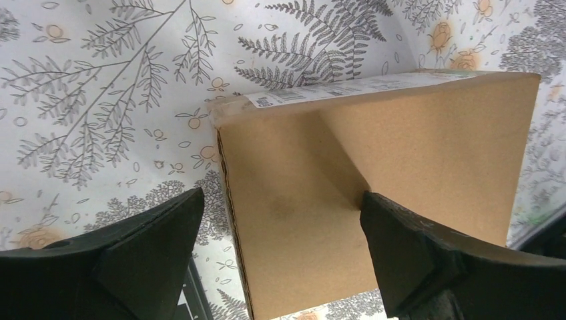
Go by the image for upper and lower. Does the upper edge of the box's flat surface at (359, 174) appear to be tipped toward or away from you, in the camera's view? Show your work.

Normal (right, down, forward): x=0.26, y=0.31, z=-0.91
Result: Toward

